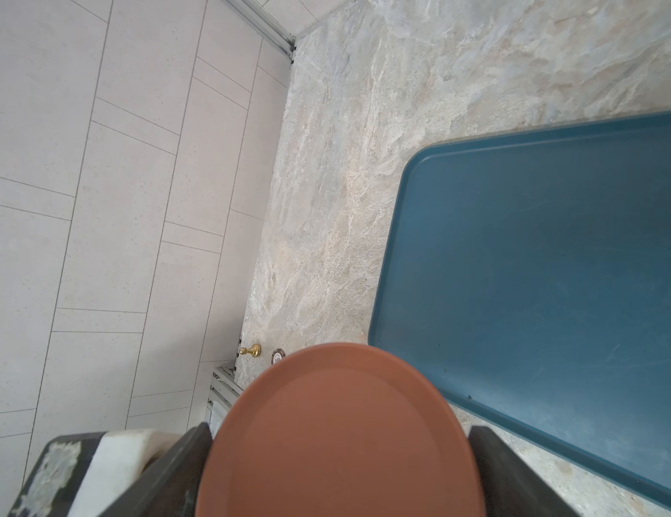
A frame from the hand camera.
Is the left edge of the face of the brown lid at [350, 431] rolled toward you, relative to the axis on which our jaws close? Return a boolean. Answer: false
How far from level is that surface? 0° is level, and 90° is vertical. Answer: 37 deg
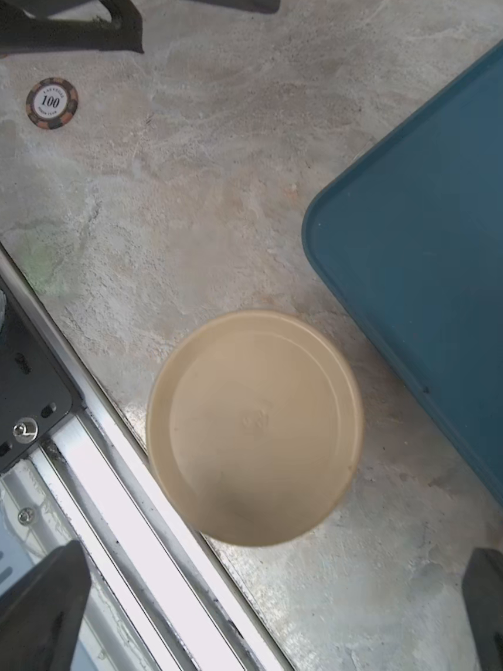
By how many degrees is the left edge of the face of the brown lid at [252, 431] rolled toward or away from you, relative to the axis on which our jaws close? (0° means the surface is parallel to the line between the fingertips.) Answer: 4 deg away from me
